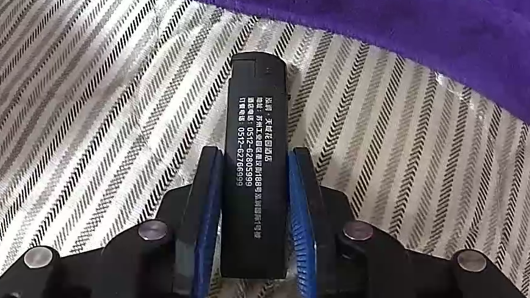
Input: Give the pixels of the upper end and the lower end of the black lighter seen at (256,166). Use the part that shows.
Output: (261,52) and (251,278)
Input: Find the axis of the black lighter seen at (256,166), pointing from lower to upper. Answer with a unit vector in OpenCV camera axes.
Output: (0.03, -0.97, 0.25)
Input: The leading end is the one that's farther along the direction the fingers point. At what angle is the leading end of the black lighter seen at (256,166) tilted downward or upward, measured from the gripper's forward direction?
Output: Up by 47°
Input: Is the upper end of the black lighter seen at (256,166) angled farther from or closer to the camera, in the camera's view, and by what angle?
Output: Farther by 13°
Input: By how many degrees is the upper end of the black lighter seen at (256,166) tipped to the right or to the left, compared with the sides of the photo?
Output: Right by 2°
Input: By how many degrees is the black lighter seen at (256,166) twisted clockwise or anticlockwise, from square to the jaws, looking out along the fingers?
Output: Clockwise by 3°
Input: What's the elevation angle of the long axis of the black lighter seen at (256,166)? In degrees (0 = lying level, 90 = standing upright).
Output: 3°
